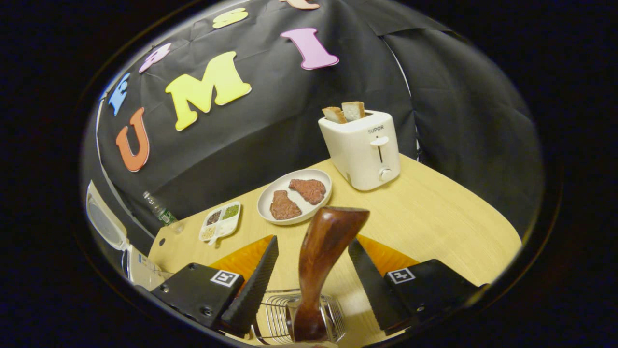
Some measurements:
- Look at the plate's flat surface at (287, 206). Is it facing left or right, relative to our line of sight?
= left
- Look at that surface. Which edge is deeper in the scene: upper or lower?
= upper
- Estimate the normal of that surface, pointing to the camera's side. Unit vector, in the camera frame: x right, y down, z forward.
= x=-0.39, y=-0.78, z=-0.49
